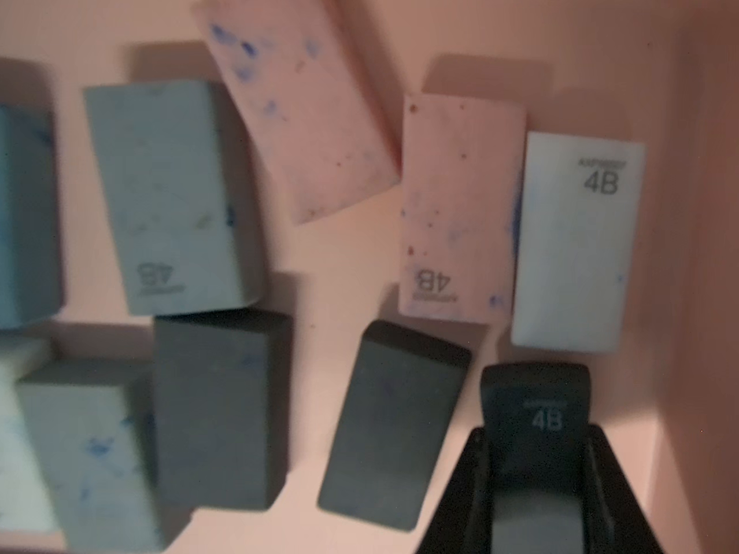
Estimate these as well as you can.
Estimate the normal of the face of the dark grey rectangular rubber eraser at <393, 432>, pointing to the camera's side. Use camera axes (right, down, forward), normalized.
x=-0.35, y=0.31, z=-0.88

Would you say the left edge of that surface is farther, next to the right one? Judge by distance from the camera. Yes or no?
Yes

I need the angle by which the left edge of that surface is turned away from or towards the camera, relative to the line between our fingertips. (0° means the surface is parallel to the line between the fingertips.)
1° towards

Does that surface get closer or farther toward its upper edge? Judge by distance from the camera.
Closer

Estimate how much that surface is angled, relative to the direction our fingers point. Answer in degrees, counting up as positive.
16

